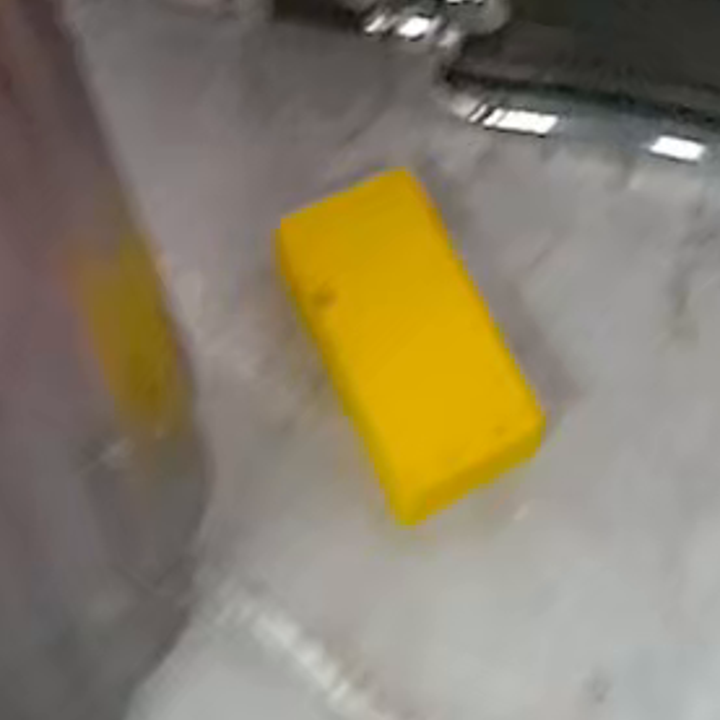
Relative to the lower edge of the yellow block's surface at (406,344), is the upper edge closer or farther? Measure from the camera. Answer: Farther
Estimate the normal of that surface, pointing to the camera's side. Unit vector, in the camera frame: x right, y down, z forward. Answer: x=0.05, y=-0.41, z=-0.91
